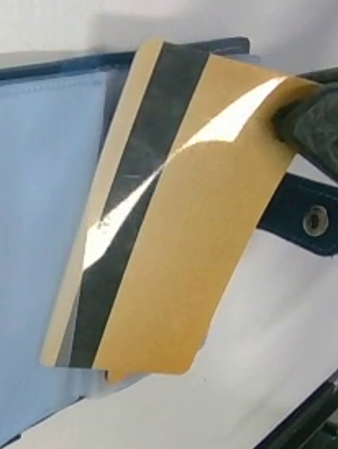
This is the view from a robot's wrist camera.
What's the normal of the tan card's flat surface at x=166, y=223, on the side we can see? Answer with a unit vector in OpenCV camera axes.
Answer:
(0.62, 0.32, -0.72)
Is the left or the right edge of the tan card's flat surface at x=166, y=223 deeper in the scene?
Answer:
Right.
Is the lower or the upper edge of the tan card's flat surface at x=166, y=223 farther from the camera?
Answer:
Lower.
